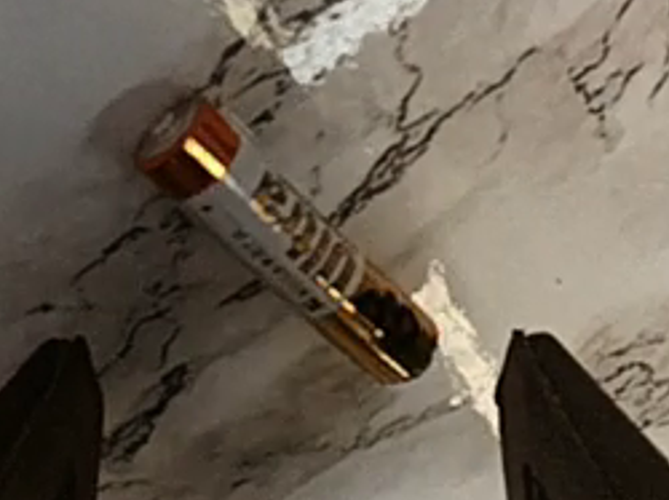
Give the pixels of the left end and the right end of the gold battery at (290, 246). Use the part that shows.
(161, 117) and (424, 370)
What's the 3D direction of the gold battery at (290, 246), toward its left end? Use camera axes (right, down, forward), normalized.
[-0.60, -0.60, -0.52]
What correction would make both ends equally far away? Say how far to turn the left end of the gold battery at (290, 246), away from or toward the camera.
Turn it away from the camera by 31°.
